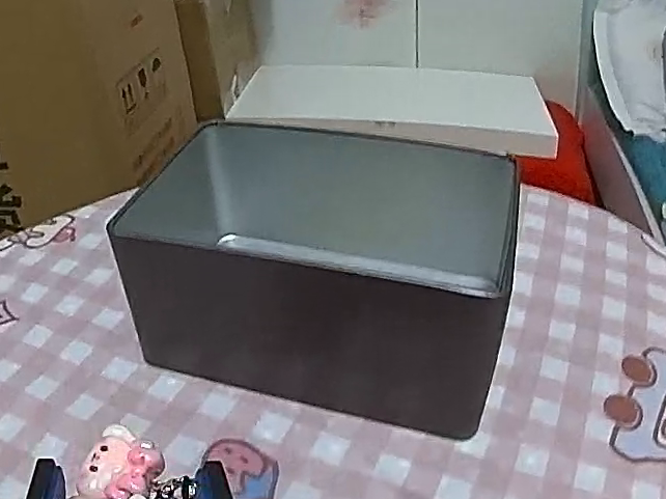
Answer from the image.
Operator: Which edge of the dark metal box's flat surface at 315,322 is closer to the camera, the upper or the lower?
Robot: Upper.
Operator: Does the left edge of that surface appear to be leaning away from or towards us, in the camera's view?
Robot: Away.
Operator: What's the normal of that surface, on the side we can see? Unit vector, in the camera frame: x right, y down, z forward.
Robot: (-0.27, 0.57, -0.78)
